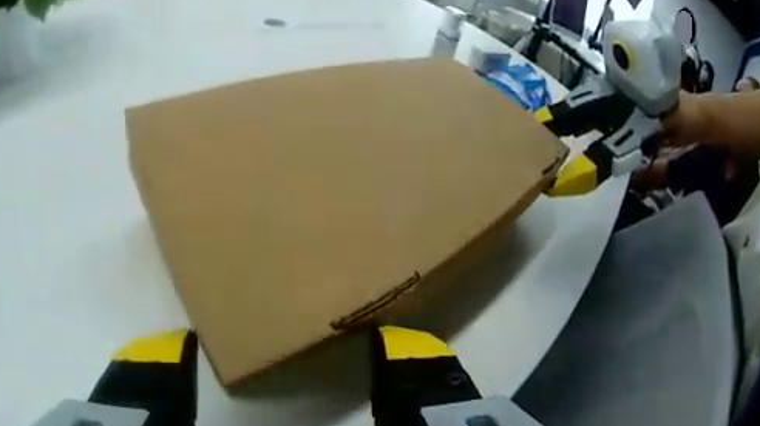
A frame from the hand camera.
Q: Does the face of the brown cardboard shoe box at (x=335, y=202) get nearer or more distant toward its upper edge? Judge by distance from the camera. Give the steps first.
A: Normal (right, down, forward): x=0.31, y=-0.61, z=-0.73
Result: More distant
